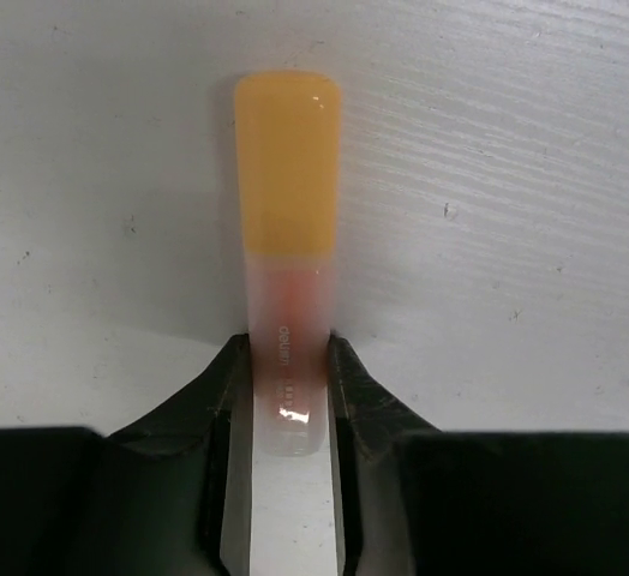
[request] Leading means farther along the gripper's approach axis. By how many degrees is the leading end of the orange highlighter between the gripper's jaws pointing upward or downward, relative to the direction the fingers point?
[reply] up by 70°
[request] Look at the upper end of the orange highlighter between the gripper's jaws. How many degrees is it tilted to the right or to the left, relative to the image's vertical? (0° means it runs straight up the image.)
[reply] 0°
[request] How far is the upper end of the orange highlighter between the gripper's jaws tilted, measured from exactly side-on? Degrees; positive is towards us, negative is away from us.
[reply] 32
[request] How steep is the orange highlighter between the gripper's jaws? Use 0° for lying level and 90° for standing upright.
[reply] 2°
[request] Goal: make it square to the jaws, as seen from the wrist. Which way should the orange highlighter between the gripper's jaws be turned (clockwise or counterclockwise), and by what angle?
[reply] turn it CCW by 2°
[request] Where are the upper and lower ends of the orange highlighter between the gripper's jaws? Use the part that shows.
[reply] column 288, row 71 and column 292, row 455
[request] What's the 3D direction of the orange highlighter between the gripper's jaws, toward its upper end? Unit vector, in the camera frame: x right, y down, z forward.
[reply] (0.02, -0.87, -0.50)
